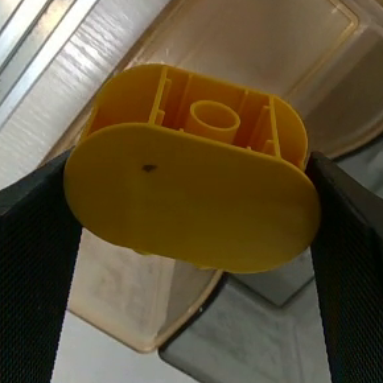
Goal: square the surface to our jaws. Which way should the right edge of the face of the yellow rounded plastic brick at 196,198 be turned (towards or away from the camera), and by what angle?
Turn it 3 degrees away from the camera
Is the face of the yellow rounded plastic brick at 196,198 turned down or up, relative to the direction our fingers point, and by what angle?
28 degrees up
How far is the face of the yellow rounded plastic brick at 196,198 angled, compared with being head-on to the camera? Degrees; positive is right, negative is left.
-7
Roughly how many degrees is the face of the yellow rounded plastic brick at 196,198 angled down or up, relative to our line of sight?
33 degrees down
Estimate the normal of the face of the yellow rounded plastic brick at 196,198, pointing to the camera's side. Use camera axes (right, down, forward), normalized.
[-0.10, 0.53, -0.84]
